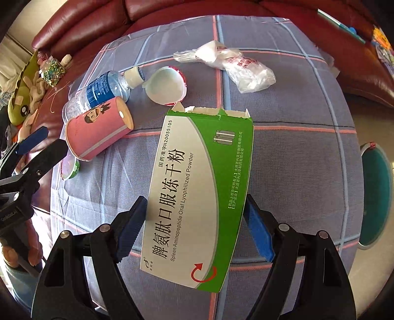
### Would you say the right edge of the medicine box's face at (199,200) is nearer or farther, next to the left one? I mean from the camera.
Nearer

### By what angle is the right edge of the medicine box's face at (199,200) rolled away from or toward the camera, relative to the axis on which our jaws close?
11 degrees toward

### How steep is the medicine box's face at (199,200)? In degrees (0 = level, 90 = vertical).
5 degrees

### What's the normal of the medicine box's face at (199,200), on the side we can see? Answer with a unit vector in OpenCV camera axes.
(-0.17, -0.17, -0.97)

